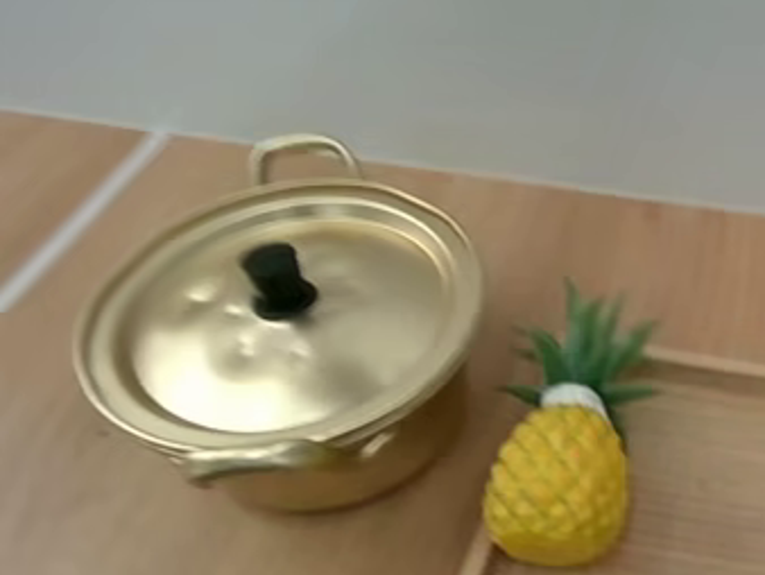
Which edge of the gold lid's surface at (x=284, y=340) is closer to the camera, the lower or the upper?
Lower.
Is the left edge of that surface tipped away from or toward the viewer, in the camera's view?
Away.
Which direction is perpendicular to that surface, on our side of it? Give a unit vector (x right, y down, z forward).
x=-0.17, y=-0.63, z=-0.75
